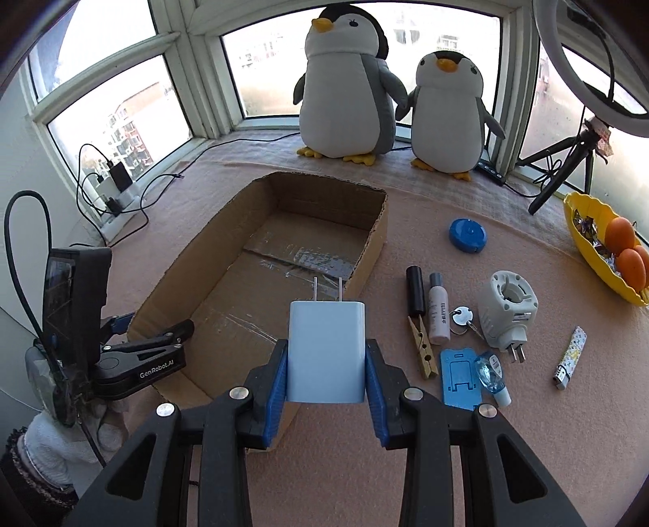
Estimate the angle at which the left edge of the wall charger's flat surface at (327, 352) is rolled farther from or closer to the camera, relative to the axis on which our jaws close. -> 0°
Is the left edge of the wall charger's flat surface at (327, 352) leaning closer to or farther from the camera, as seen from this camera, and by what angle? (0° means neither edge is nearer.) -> 1° closer
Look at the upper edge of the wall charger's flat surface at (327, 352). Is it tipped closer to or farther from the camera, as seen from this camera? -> farther
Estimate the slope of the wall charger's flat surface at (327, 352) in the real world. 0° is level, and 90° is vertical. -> 10°
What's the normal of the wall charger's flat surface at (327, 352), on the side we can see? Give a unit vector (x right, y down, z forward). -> (0.00, -0.52, -0.86)
